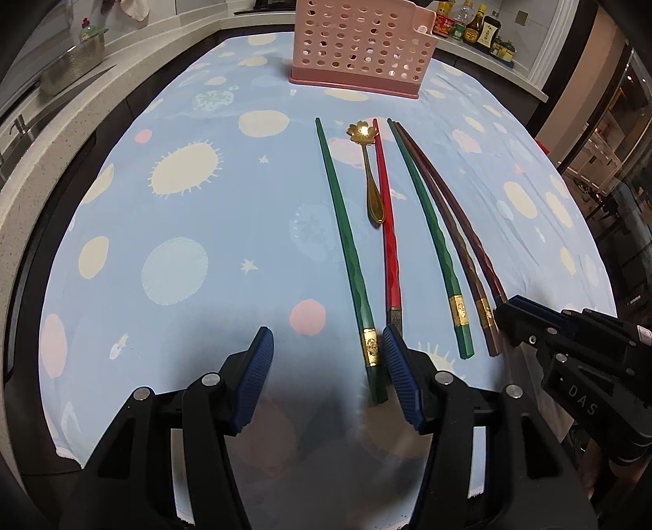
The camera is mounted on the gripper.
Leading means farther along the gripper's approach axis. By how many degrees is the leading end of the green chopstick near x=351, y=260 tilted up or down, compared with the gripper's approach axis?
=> up by 47°
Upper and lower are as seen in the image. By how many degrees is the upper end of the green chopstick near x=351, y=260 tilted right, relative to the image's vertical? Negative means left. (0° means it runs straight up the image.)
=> -13
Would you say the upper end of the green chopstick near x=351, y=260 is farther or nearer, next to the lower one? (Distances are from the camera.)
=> farther
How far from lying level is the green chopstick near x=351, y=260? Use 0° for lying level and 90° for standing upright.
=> 1°
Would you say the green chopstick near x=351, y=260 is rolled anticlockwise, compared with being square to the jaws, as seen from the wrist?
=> yep
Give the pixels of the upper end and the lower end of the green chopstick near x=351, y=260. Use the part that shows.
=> x=317, y=118 and x=380, y=403
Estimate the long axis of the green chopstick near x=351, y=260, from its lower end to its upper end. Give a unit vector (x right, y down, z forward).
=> (-0.15, -0.88, 0.45)
